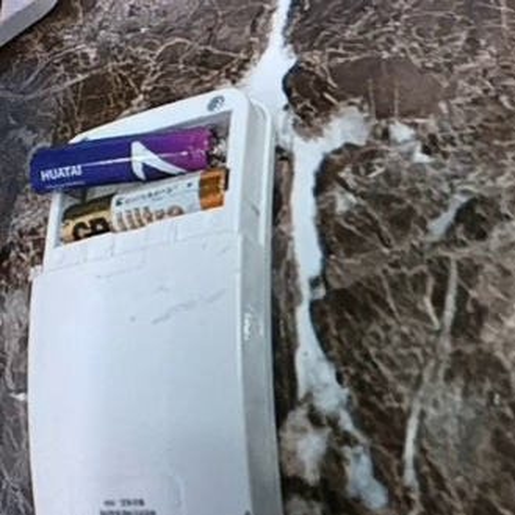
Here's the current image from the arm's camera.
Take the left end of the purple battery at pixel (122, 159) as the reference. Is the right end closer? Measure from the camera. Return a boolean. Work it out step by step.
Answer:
Ends: right (213, 151); left (31, 173)
Axis, left to right (right, down, forward): (0.97, -0.01, -0.24)
Result: true
